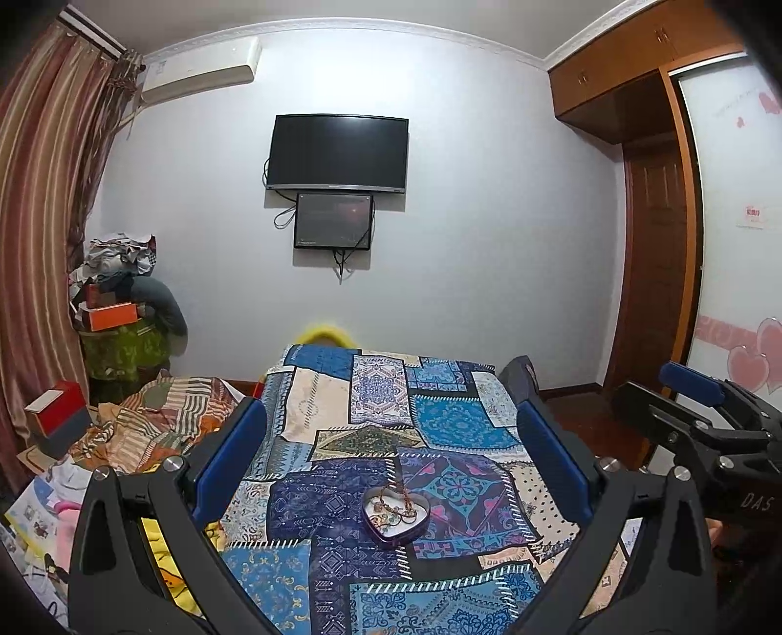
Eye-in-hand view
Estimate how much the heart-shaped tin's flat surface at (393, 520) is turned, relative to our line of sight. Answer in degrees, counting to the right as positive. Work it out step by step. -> Normal (right, down, forward): [0.01, -0.98, -0.19]
Result: 1
